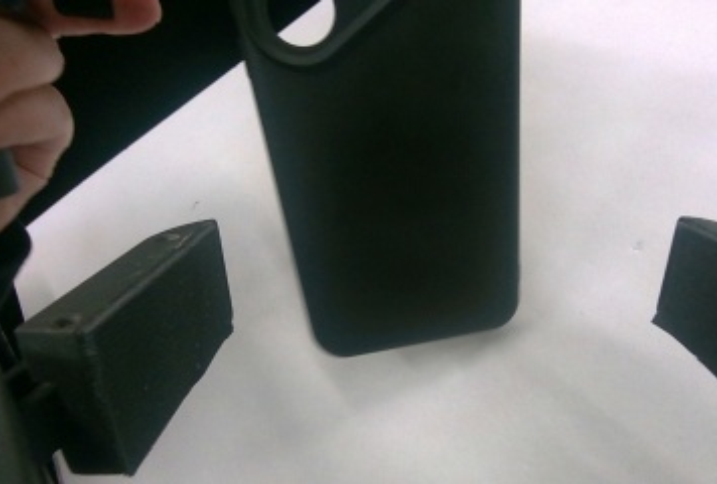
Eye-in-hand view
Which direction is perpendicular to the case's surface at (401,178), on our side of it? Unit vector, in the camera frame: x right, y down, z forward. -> x=0.00, y=0.42, z=-0.91
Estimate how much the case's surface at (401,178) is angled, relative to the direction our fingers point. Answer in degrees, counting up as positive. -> -7
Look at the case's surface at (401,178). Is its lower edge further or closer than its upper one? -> further
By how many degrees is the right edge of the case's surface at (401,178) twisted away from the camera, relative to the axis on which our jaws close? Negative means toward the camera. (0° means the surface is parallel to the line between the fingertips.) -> 6
